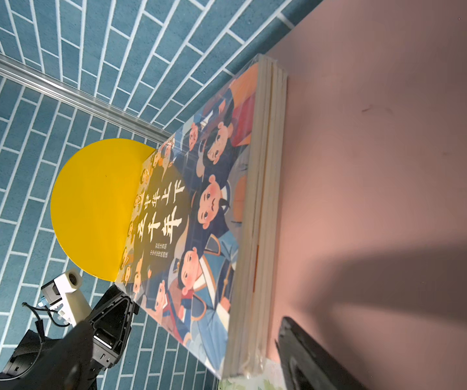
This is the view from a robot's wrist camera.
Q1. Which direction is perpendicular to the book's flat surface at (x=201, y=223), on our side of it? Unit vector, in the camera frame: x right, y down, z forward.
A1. x=-0.75, y=-0.29, z=-0.60

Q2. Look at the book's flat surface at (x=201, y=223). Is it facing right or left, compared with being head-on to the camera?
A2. Left.

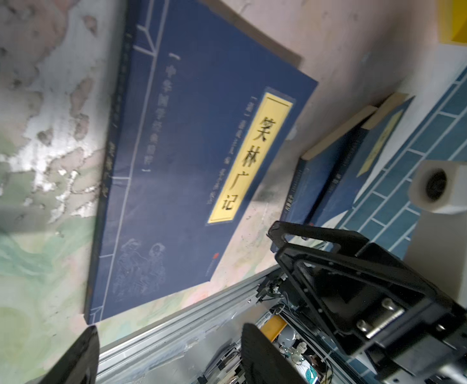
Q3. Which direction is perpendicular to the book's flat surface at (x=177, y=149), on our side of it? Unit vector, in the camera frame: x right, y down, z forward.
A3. x=0.68, y=0.54, z=-0.50

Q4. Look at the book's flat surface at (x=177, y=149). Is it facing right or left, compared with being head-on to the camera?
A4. Right.

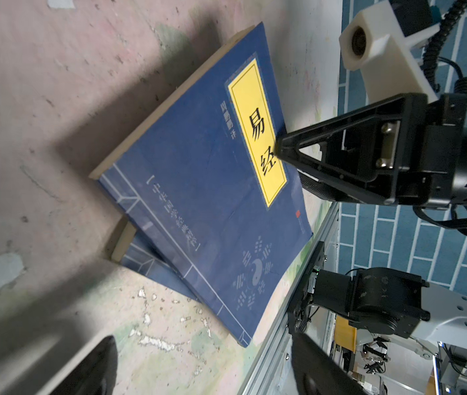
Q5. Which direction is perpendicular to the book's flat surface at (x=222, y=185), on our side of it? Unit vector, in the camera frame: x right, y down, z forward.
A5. x=0.79, y=0.11, z=-0.60

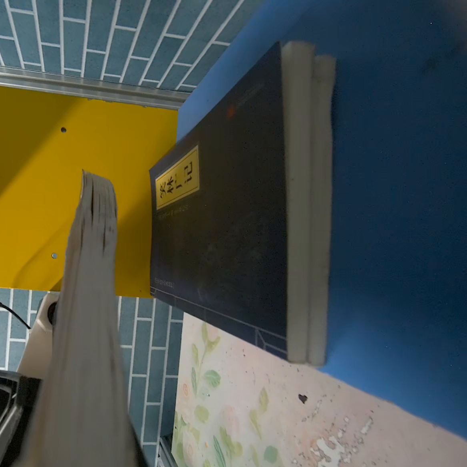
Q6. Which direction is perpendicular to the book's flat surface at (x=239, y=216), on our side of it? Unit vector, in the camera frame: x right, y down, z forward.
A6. x=-0.84, y=-0.02, z=-0.55

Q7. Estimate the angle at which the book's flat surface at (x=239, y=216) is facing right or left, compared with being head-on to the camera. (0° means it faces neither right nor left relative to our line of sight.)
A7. Left by 56 degrees.

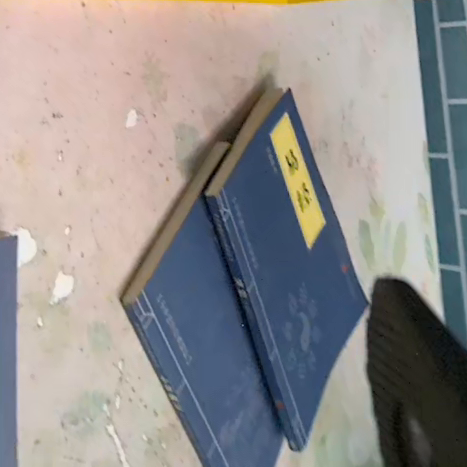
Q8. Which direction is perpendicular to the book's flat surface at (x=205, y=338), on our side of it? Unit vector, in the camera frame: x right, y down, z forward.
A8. x=0.81, y=0.10, z=-0.57

